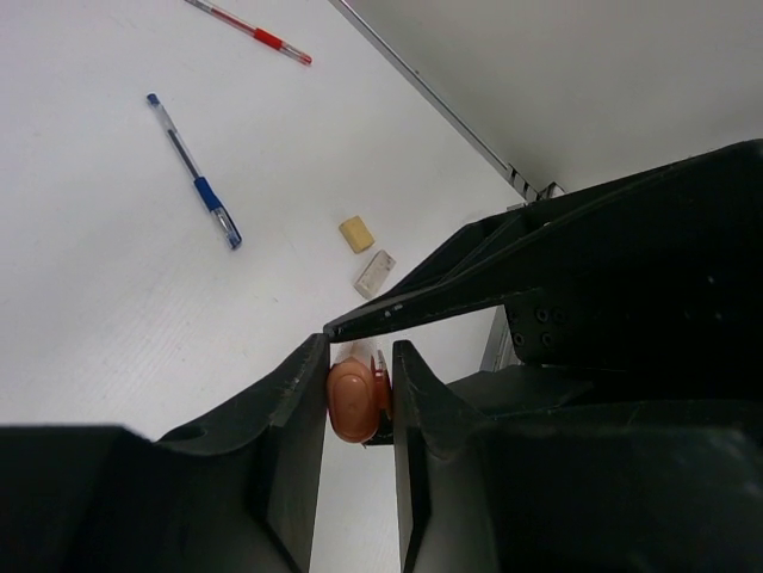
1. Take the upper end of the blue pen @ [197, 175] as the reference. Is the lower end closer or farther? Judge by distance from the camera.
closer
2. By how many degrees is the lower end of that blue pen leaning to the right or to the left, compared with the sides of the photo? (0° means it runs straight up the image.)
30 degrees right
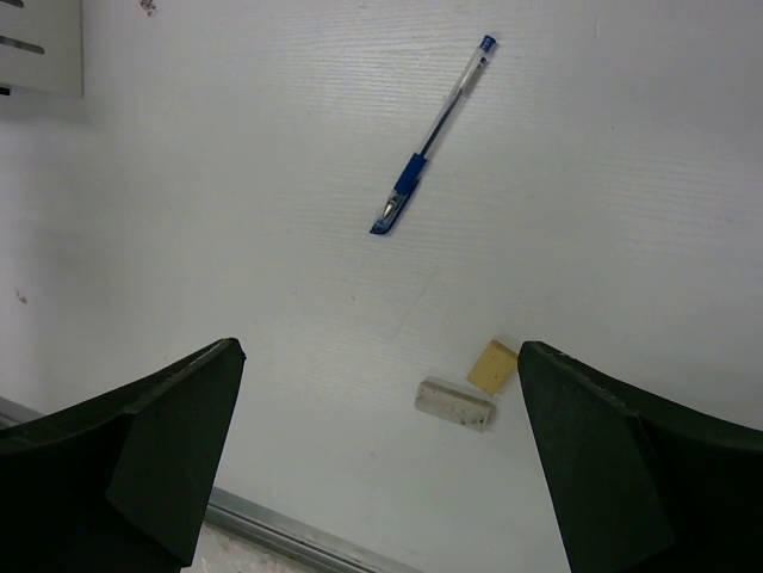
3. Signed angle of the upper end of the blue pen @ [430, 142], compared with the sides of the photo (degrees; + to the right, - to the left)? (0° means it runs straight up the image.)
30
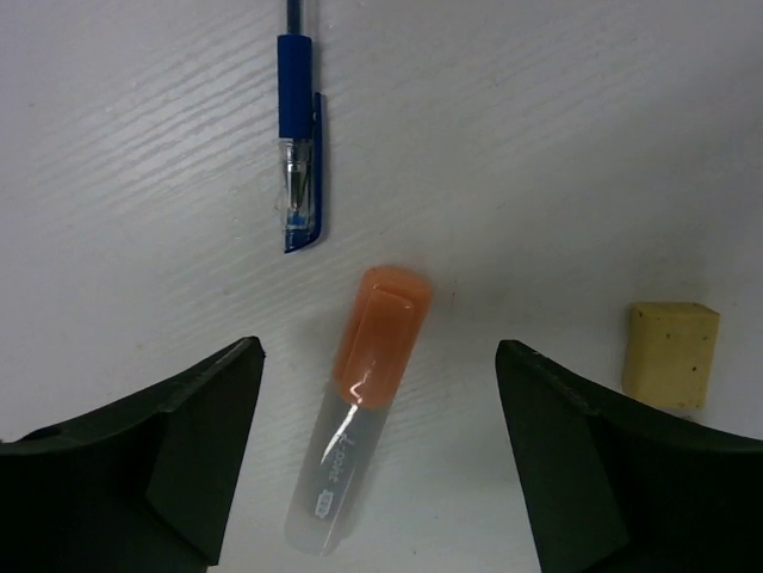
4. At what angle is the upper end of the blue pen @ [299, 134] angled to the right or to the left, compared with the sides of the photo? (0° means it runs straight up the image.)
3 degrees left
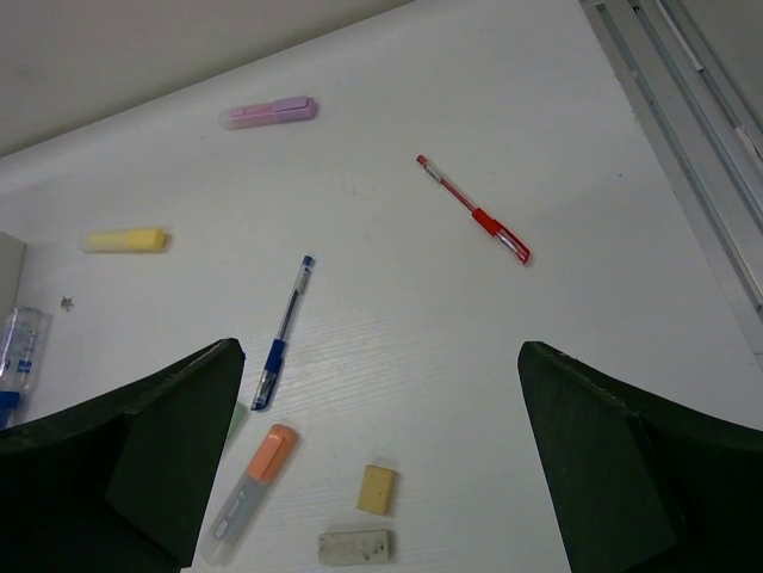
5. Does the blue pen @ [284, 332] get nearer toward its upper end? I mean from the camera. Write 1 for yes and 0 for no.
0
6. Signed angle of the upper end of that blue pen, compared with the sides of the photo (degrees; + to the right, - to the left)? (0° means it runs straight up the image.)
19
